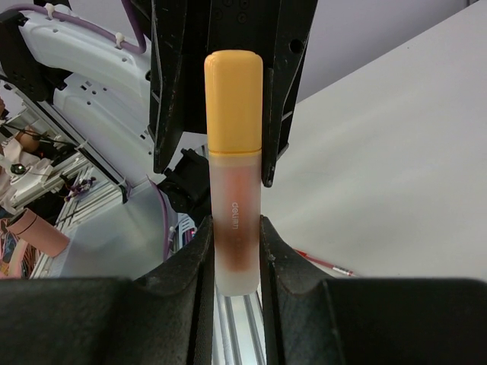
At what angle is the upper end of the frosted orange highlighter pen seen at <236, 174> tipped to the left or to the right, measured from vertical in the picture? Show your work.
Ends: upper <235, 50>; lower <236, 295>
Result: 0 deg
